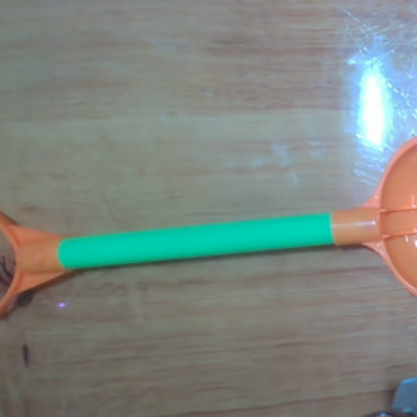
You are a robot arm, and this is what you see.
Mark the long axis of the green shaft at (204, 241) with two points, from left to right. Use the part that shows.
(58, 256) and (332, 228)
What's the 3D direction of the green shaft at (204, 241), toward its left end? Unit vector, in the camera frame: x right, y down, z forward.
x=-0.91, y=0.11, z=0.40
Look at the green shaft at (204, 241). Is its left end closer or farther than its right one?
Farther.
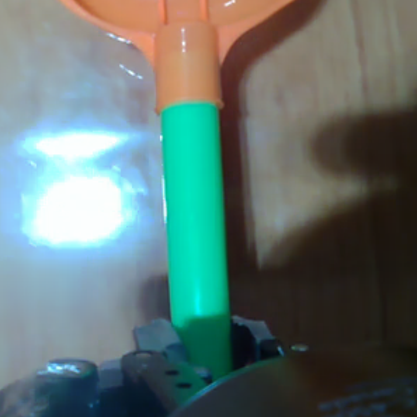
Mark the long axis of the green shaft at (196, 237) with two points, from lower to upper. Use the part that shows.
(206, 377) and (188, 102)
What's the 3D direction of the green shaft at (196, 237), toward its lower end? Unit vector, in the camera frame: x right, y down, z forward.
x=0.07, y=0.99, z=-0.11
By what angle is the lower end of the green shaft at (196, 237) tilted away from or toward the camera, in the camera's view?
Toward by 4°.
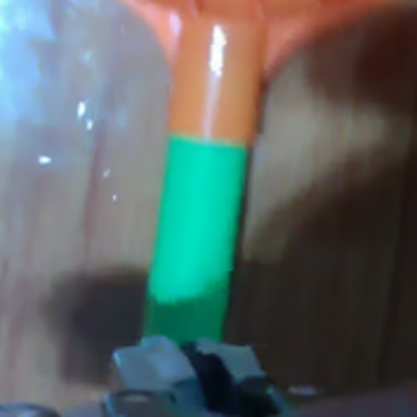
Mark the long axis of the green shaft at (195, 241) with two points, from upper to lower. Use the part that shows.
(207, 140) and (183, 343)
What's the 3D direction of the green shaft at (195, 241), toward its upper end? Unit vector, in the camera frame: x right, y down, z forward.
x=0.12, y=-0.98, z=-0.17
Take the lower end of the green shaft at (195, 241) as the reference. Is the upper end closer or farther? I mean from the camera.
Closer.
